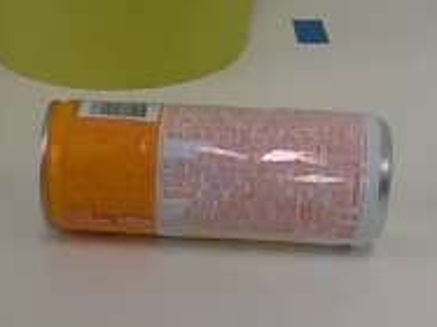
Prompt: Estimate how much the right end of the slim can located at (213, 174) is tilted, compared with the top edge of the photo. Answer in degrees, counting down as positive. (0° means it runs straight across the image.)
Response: 4

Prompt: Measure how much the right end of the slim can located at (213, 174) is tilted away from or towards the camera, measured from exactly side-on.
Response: Towards by 1 degree.

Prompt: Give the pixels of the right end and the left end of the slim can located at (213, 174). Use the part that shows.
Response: (390, 185) and (40, 163)

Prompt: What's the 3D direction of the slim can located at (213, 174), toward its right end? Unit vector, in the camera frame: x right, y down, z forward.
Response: x=1.00, y=0.07, z=-0.01

